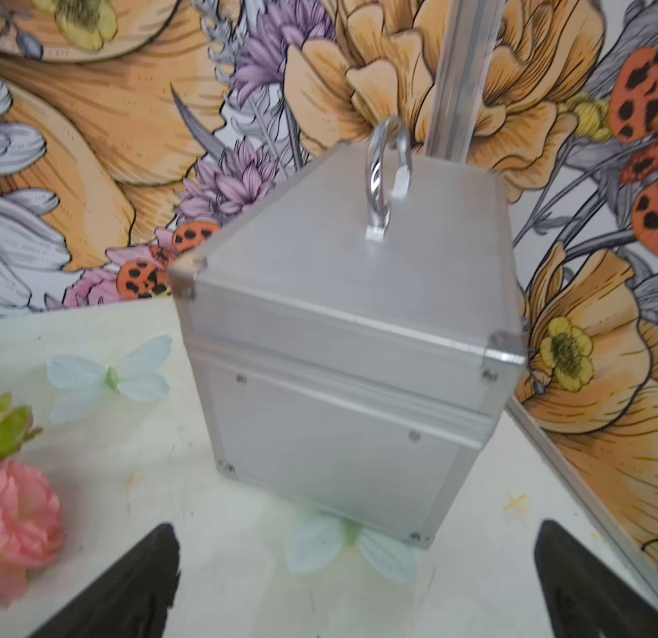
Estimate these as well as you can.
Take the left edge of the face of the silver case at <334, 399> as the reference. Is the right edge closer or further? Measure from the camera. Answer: Closer.
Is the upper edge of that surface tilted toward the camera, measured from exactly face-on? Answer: Yes.
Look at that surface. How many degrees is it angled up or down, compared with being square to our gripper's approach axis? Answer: Down by 11°.
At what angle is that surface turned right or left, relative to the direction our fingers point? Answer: Left by 16°.
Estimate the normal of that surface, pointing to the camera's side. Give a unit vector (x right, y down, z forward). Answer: [-0.34, 0.56, -0.76]
